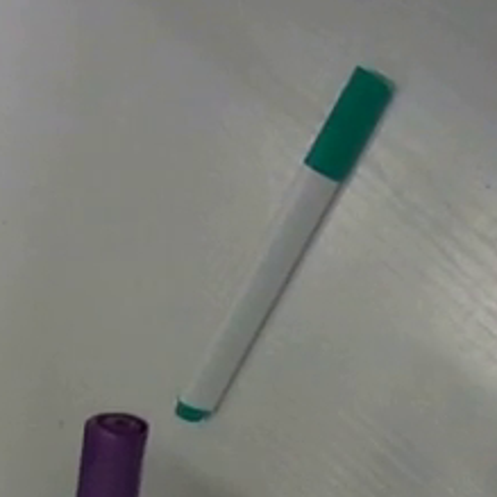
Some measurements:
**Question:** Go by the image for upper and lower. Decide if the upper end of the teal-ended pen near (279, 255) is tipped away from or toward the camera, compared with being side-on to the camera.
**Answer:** Toward

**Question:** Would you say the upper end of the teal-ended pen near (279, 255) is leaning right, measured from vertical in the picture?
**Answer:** Yes

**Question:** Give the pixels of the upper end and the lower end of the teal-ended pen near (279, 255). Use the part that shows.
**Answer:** (376, 72) and (190, 423)

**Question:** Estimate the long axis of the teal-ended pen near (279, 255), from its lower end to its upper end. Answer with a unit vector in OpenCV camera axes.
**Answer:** [0.45, -0.85, -0.27]

